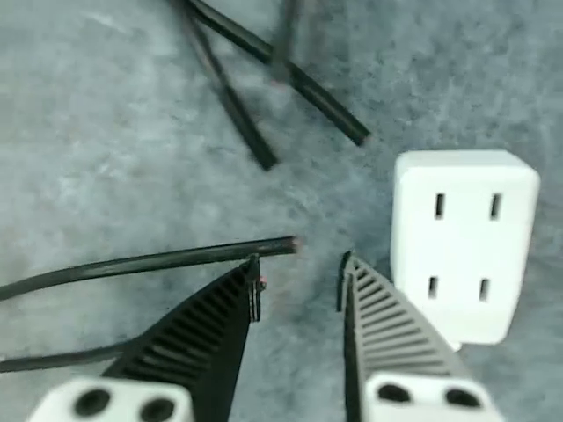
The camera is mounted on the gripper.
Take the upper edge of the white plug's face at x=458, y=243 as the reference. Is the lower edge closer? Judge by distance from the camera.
no
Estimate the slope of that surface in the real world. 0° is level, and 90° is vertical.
2 deg
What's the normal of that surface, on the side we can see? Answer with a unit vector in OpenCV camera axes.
x=-0.23, y=0.30, z=-0.93
